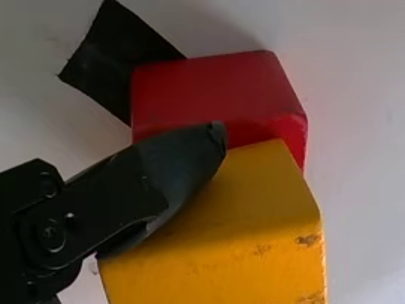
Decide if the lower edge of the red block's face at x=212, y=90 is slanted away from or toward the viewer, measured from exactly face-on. toward
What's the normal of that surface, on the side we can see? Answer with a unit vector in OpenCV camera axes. (-0.05, -0.90, -0.44)
